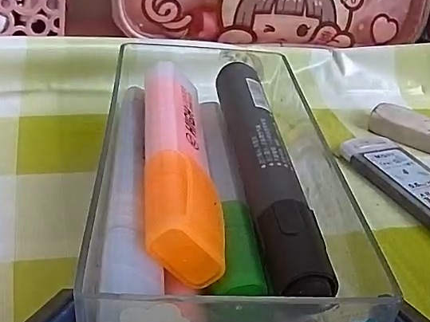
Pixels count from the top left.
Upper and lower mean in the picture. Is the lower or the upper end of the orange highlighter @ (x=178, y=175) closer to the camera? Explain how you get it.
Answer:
Ends: upper (x=165, y=61); lower (x=192, y=289)
Axis, lower to upper (right, down, forward): x=-0.12, y=-0.55, z=0.83
Result: Lower
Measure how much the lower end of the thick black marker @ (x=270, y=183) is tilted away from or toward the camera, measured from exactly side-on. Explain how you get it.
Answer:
Ends: lower (x=312, y=304); upper (x=227, y=63)
Axis, upper to lower (right, down, forward): x=0.13, y=0.55, z=-0.82
Result: 55 deg toward
